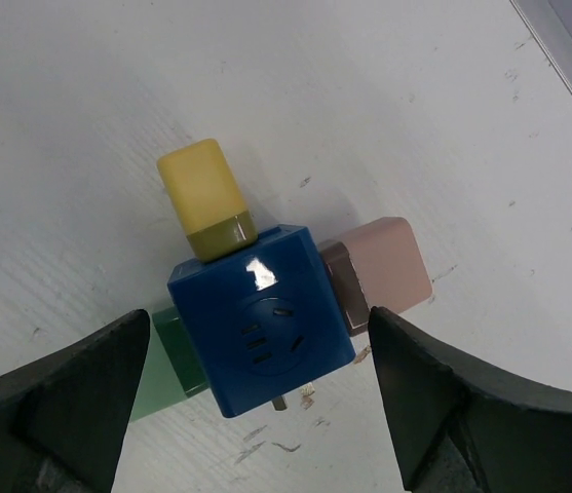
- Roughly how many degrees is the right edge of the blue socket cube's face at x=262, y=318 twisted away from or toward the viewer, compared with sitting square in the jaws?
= 11° away from the viewer
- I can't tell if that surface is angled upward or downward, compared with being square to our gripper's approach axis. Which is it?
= upward
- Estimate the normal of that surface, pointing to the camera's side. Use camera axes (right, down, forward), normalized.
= (0.21, 0.07, -0.98)
